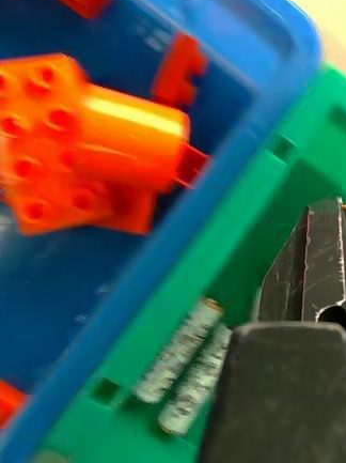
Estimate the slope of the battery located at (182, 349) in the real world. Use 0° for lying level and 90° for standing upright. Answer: 10°
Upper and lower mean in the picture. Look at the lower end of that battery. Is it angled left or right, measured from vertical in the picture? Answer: Left
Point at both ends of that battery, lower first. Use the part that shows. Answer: (145, 402) and (215, 301)
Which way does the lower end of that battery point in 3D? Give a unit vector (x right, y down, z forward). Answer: (-0.59, 0.80, -0.10)
